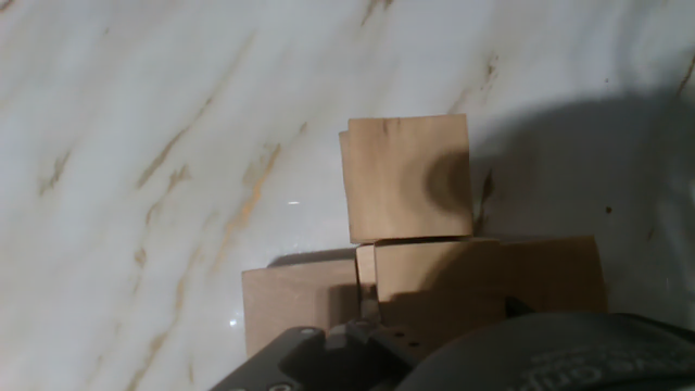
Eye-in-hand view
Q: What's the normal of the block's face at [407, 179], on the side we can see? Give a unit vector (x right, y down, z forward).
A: x=-0.03, y=-0.09, z=-1.00
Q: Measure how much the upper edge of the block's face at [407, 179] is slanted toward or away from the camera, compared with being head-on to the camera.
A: Away from the camera by 7 degrees.
